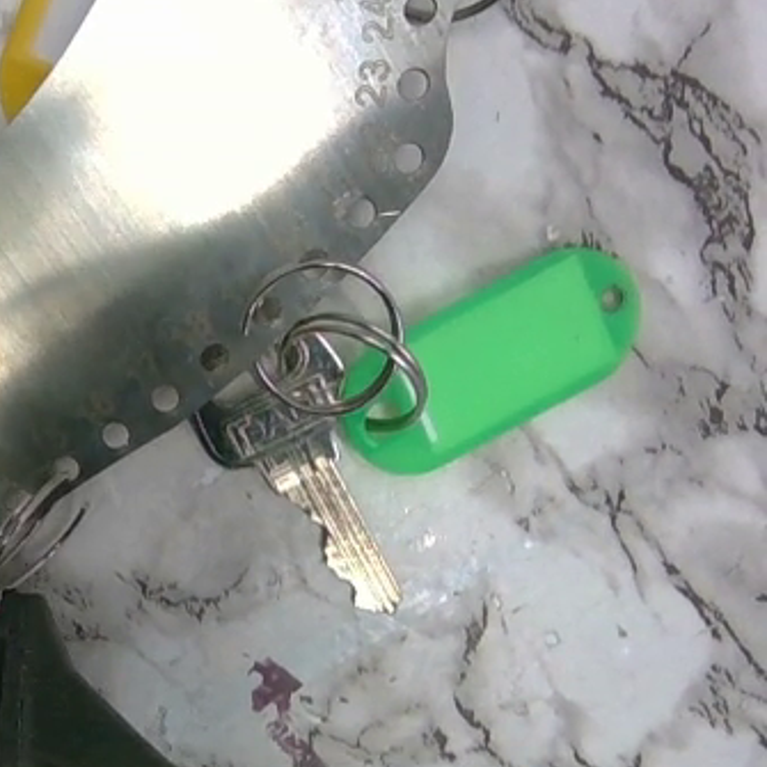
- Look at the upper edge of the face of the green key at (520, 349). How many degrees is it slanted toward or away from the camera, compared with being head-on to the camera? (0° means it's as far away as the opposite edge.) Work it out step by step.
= Normal (right, down, forward): x=0.35, y=0.05, z=-0.94
Result: 2 degrees toward
